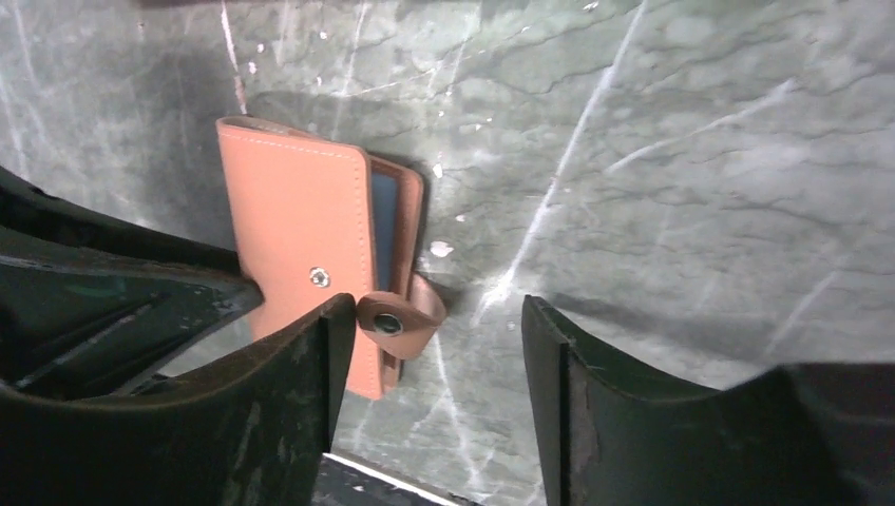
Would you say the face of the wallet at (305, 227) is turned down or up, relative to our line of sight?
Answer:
down
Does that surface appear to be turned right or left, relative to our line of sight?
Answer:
left
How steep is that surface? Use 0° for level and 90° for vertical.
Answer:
3 degrees
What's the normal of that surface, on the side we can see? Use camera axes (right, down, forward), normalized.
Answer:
x=-0.48, y=0.41, z=-0.78
